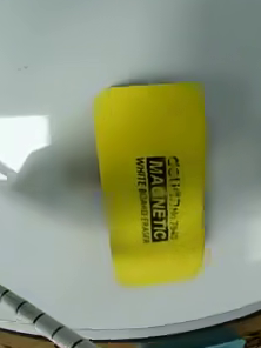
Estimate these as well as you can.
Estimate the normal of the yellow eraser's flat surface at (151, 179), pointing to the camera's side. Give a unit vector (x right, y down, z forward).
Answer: [0.02, 0.31, -0.95]
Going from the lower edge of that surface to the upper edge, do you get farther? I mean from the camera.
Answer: No.
